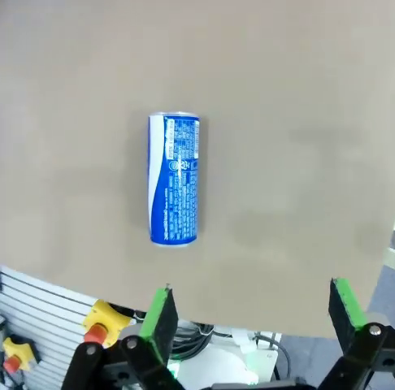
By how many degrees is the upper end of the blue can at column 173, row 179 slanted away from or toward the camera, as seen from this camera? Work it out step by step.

Ends: upper column 177, row 112; lower column 173, row 246
Axis, lower to upper (right, down, forward): (0.03, -0.98, -0.20)
Result: toward by 9 degrees

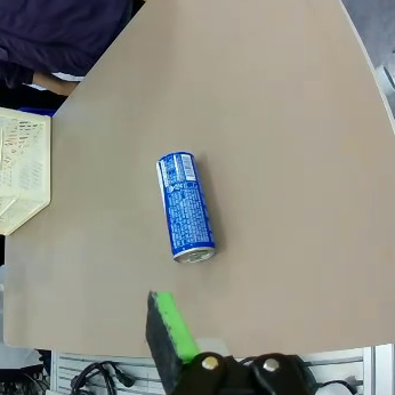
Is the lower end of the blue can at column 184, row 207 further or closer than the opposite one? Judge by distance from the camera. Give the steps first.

Ends: lower column 194, row 262; upper column 173, row 153
Axis, upper to lower (right, down, forward): (0.20, 0.91, -0.37)
Result: closer

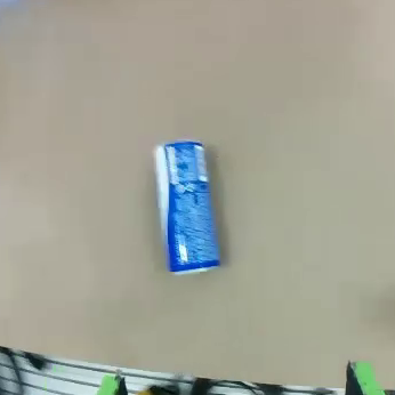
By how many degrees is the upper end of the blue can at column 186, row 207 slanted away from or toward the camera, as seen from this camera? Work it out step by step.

Ends: upper column 180, row 141; lower column 194, row 272
Axis, lower to upper (right, down, forward): (-0.11, -0.98, 0.15)
Result: away by 8 degrees

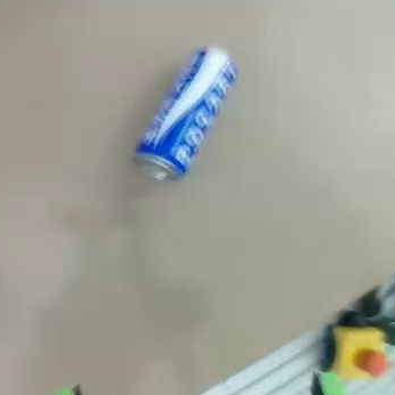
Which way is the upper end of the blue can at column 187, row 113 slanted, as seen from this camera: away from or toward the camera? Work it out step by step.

Ends: upper column 222, row 49; lower column 154, row 177
Axis, lower to upper (right, down, forward): (0.42, -0.87, 0.26)
Result: away

